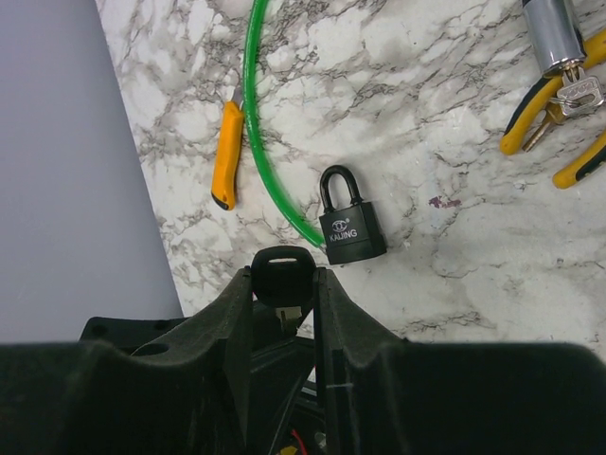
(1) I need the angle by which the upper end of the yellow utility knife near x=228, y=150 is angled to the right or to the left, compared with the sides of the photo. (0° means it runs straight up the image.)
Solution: 8° right
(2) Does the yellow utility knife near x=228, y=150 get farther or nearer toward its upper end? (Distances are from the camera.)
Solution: nearer
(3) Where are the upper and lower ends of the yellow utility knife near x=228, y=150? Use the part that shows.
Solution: x=237, y=88 and x=220, y=209
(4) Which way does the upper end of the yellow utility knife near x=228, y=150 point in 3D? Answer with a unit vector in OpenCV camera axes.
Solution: (0.22, -0.87, -0.44)
